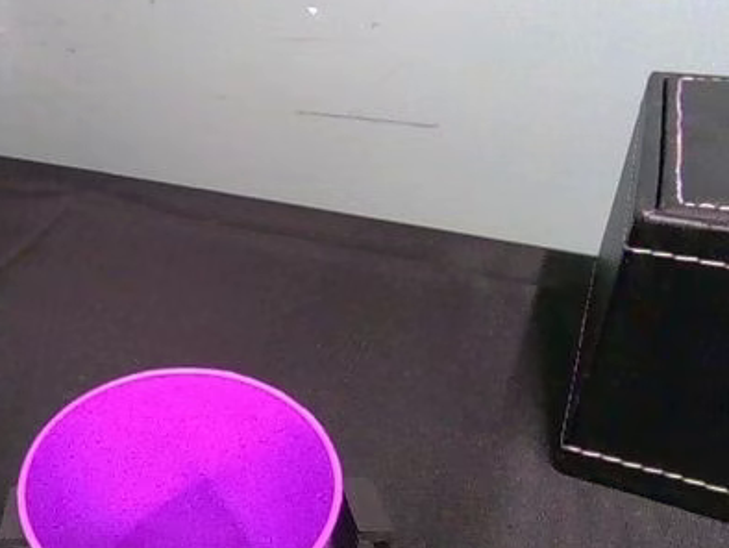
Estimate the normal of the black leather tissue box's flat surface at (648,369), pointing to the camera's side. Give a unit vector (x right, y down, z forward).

(-0.30, 0.50, -0.81)

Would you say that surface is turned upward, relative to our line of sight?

no

